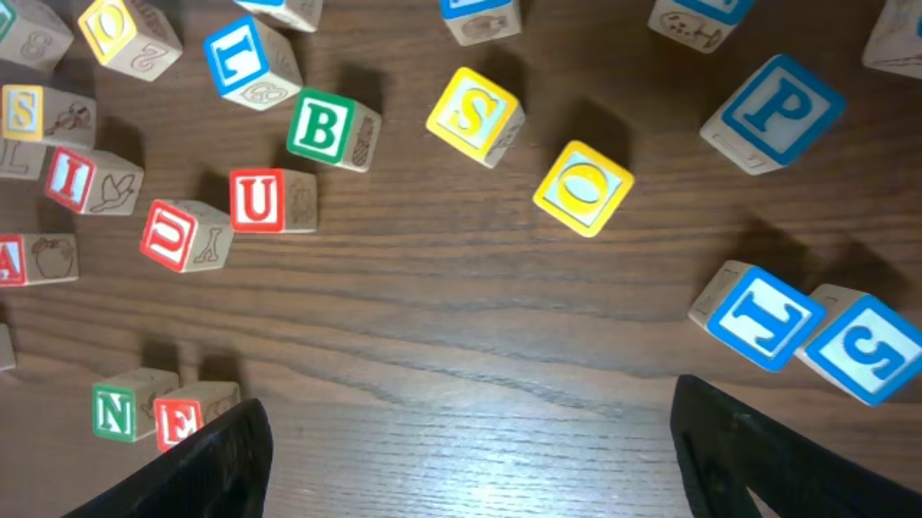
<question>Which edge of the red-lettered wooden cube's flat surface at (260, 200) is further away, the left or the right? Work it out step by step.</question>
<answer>Normal (right, down, forward): x=-0.25, y=0.08, z=-0.97
Result: left</answer>
